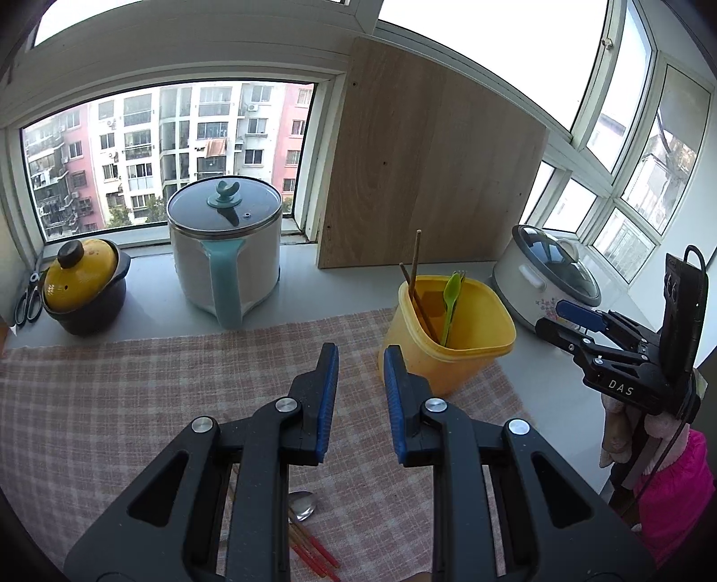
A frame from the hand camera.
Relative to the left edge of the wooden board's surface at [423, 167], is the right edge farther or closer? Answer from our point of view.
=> farther
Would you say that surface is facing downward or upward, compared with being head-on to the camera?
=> down
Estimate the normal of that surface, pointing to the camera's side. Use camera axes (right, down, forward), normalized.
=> [0.38, 0.59, -0.71]
